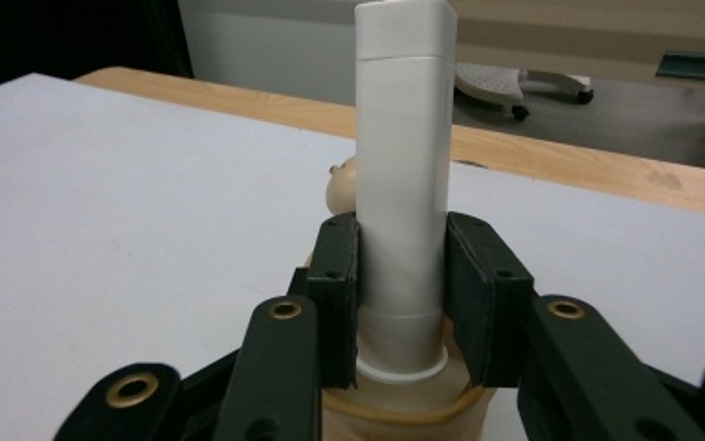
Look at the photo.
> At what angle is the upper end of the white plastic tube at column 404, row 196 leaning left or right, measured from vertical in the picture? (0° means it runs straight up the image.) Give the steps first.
Ends: upper column 407, row 0; lower column 401, row 382
Result: 1 deg right
